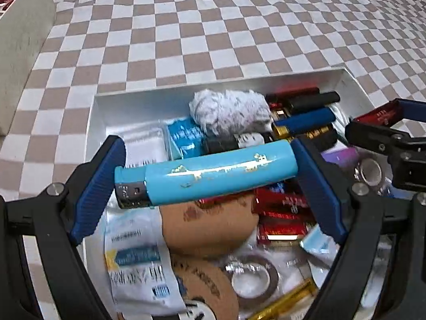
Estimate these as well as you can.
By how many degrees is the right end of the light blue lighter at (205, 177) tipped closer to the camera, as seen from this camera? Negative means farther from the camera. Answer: -5
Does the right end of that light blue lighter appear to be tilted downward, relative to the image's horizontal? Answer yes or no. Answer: no
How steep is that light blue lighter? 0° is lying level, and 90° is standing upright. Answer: 5 degrees
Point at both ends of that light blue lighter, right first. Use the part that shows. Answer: (294, 154) and (115, 190)
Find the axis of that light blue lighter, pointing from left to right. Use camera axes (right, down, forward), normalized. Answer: x=0.97, y=-0.20, z=0.11
